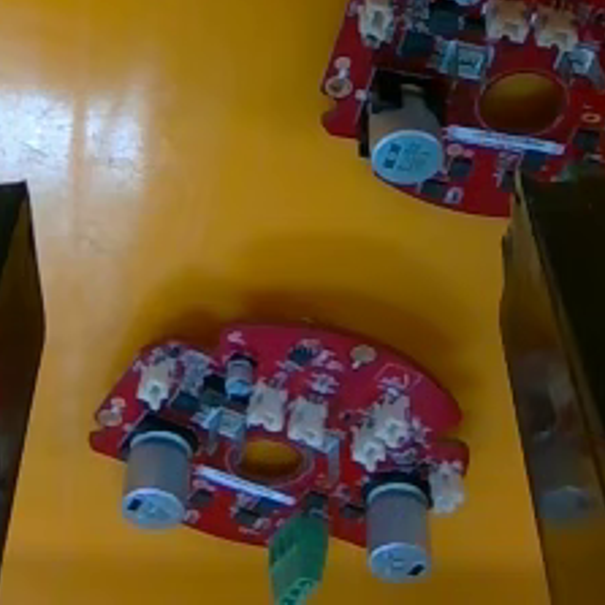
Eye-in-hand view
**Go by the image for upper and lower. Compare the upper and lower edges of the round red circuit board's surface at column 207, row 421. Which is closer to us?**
Upper

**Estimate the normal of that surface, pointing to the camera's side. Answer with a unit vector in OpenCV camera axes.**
[-0.04, 0.81, -0.58]

